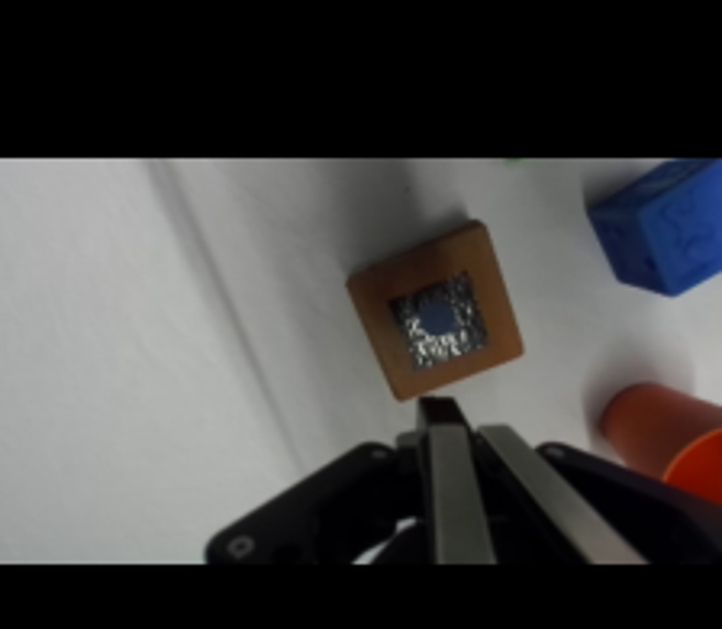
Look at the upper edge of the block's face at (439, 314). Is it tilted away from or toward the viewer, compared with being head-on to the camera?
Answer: Toward
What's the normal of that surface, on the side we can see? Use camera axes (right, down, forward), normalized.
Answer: (0.00, 0.20, -0.98)
